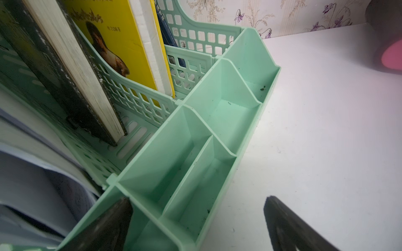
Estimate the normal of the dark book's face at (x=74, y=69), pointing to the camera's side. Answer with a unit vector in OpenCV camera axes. x=0.83, y=0.37, z=-0.42
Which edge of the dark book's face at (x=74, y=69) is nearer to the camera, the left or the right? the left edge
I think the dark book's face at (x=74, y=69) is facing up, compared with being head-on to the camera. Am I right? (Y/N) N
